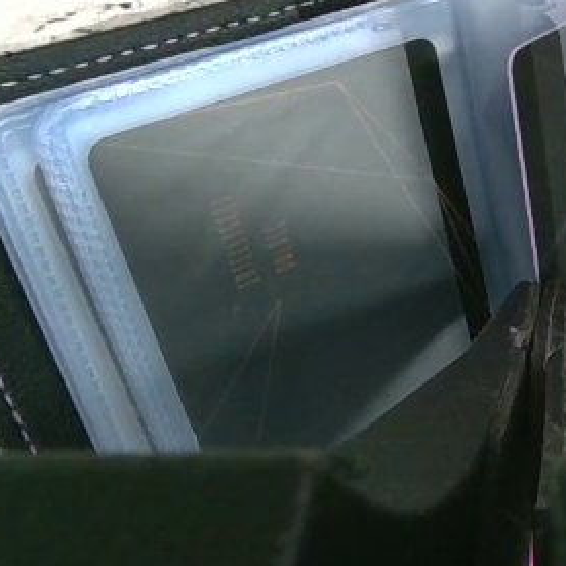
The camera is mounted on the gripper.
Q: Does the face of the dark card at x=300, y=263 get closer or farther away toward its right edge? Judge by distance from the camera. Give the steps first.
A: Normal (right, down, forward): x=0.36, y=0.25, z=-0.90
Result: farther away
